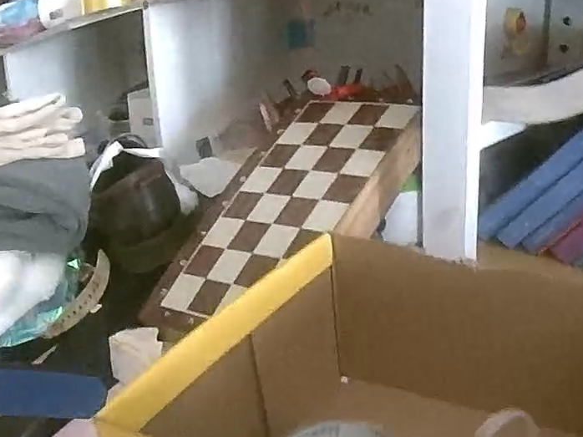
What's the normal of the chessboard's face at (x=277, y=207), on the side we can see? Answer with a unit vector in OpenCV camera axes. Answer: (-0.41, -0.66, -0.63)
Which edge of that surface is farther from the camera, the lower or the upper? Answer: Upper.
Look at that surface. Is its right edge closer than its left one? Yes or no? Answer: Yes.
